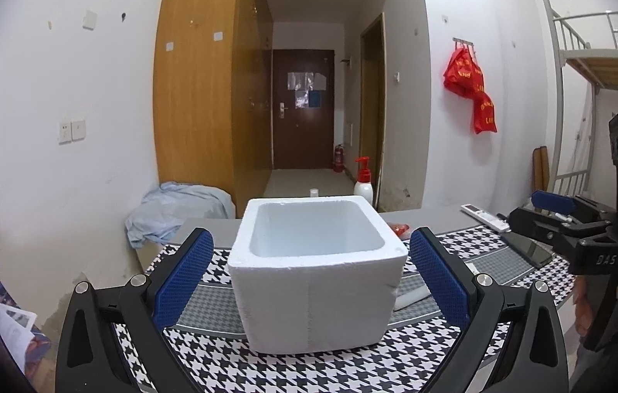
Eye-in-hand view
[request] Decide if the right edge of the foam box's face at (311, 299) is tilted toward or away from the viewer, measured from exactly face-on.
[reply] away
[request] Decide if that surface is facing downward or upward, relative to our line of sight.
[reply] down
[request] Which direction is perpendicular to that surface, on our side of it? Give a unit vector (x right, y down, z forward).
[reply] x=0.11, y=0.36, z=-0.93
